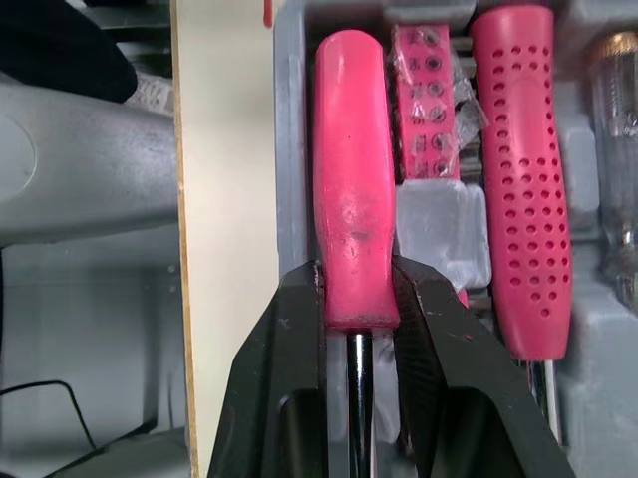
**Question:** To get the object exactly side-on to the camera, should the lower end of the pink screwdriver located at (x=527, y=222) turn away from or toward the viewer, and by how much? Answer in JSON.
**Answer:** {"turn": "away", "degrees": 4}

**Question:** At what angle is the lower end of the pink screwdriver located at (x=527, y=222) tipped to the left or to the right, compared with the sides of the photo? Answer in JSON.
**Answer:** {"direction": "right", "degrees": 3}

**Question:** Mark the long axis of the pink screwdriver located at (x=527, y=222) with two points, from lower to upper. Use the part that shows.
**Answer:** (x=538, y=438) and (x=514, y=3)

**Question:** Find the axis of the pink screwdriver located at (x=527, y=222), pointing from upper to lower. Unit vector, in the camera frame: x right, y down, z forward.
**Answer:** [0.04, 1.00, -0.04]

